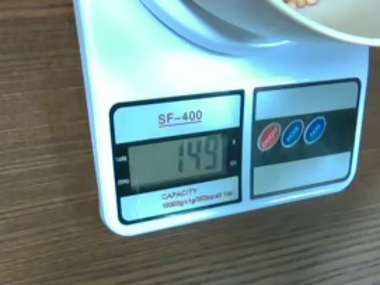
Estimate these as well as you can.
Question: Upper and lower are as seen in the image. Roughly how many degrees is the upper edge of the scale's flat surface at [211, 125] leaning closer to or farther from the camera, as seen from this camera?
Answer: closer to the camera by 7 degrees

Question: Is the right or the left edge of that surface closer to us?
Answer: the left edge

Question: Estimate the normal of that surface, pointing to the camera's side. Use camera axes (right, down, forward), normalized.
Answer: [0.46, 0.14, -0.88]

